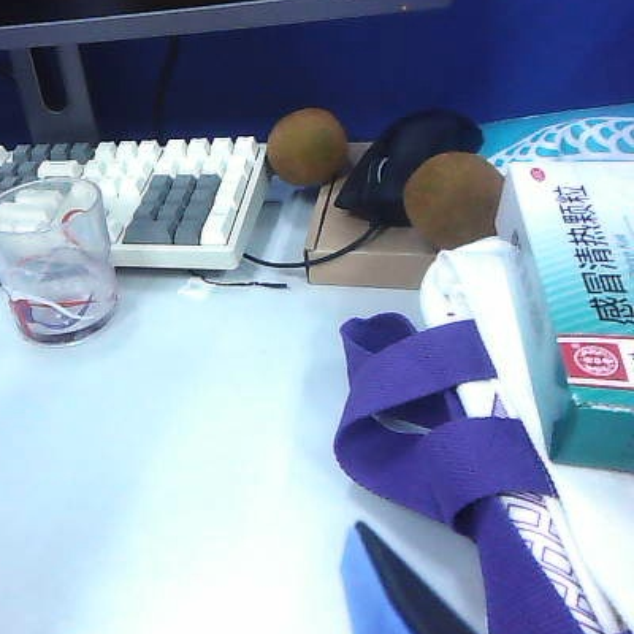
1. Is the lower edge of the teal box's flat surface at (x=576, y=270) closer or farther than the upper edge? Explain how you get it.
Normal (right, down, forward): x=-0.04, y=-0.72, z=-0.69
Result: Closer
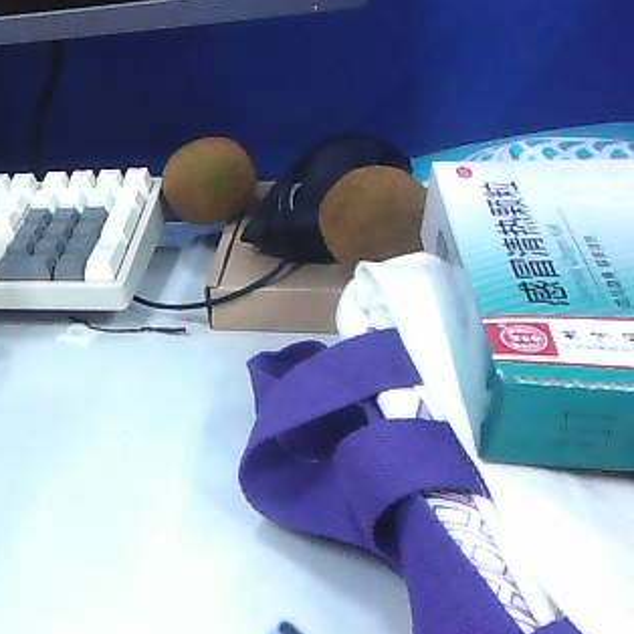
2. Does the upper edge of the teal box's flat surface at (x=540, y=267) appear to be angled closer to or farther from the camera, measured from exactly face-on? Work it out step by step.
Normal (right, down, forward): x=0.00, y=-0.82, z=-0.57
Result: Farther
